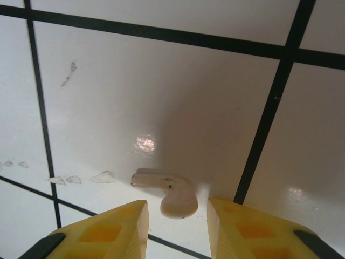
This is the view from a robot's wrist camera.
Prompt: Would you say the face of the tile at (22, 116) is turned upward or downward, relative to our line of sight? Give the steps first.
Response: Normal (right, down, forward): [-0.31, 0.37, -0.88]
Result: downward

